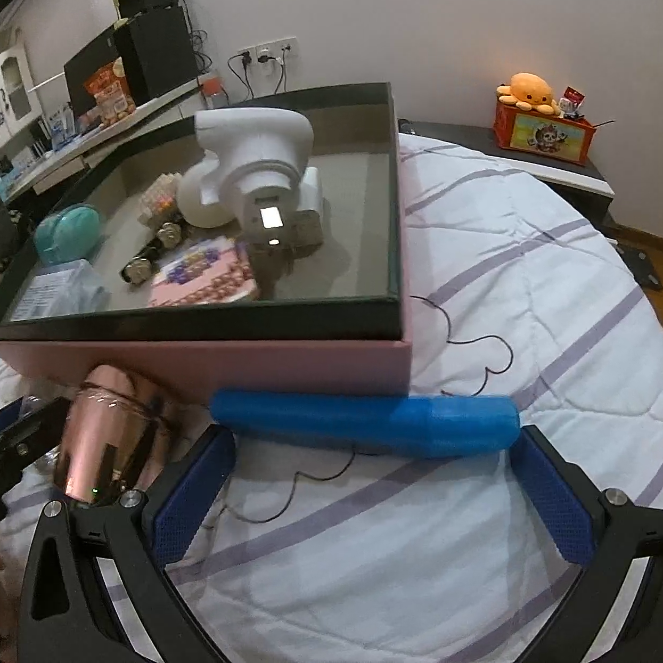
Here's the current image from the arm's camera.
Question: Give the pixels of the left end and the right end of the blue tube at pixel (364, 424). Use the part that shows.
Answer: (209, 405) and (519, 428)

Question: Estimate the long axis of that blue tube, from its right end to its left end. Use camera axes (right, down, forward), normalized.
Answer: [-0.97, -0.04, 0.23]

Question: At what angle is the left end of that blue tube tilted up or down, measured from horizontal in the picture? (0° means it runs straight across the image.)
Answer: 4° up

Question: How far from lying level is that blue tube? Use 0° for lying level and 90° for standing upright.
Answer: 0°

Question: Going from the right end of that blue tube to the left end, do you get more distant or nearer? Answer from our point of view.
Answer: more distant

